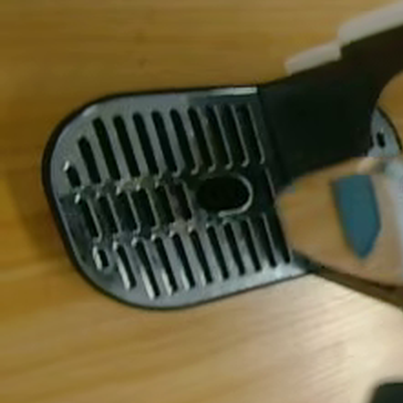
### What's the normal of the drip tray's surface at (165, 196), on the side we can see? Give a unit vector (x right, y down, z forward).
x=0.21, y=0.06, z=-0.98

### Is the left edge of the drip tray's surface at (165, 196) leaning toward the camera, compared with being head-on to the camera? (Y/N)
Y

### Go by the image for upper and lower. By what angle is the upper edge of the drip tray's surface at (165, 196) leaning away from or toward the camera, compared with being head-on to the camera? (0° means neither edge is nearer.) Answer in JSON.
{"direction": "toward", "degrees": 3}

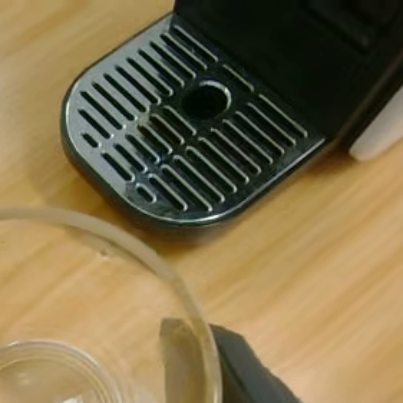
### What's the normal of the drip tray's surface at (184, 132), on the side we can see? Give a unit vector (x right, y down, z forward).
x=0.28, y=-0.56, z=-0.78

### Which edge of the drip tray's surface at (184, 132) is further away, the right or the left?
The right edge

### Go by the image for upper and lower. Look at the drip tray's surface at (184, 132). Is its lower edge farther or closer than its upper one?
Closer

